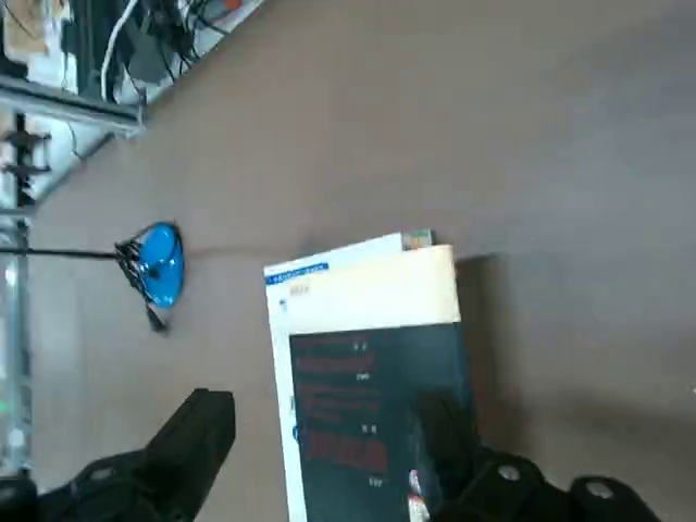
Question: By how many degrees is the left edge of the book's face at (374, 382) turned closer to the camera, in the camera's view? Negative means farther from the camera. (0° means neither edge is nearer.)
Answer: -41

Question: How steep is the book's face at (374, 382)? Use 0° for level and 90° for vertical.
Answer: 2°

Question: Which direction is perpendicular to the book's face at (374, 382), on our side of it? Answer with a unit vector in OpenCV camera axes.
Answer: [-0.69, -0.04, -0.72]

